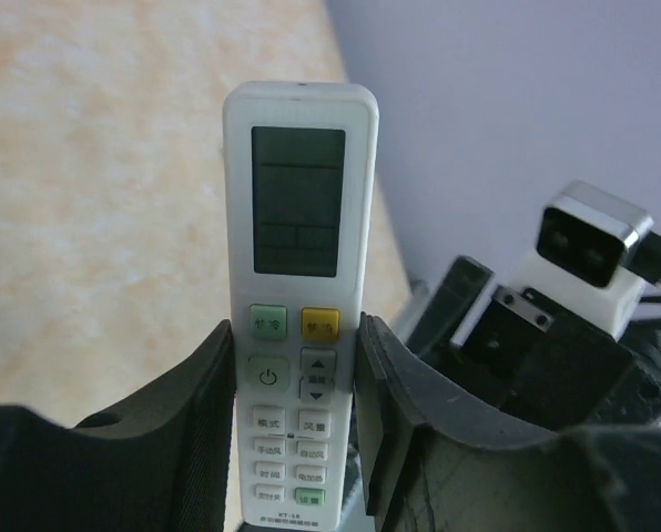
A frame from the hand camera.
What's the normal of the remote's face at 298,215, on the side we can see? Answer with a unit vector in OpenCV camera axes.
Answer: [0.02, 0.46, -0.89]
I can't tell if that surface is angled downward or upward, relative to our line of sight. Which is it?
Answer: Down.
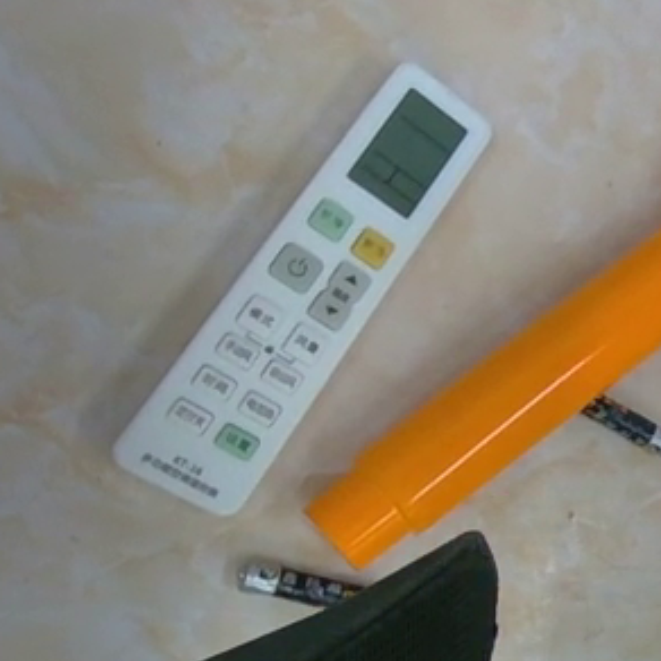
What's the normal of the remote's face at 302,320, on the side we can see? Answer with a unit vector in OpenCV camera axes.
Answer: [0.17, -0.14, -0.98]
